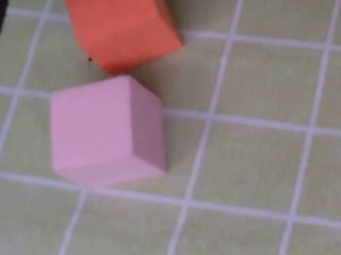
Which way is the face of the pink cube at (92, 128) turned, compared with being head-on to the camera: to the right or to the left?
Left.
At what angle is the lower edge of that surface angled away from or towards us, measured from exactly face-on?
17 deg towards.
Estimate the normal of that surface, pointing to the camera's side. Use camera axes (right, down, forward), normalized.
(-0.38, -0.26, -0.89)
